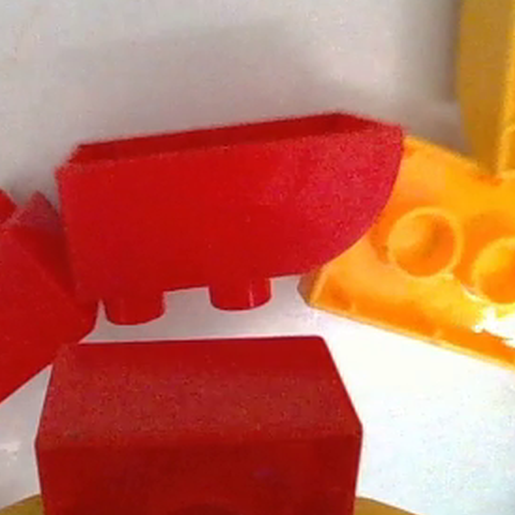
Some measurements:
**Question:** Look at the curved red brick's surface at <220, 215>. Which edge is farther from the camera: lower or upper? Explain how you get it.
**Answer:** Normal (right, down, forward): (0.15, 0.29, -0.95)
Result: The lower edge

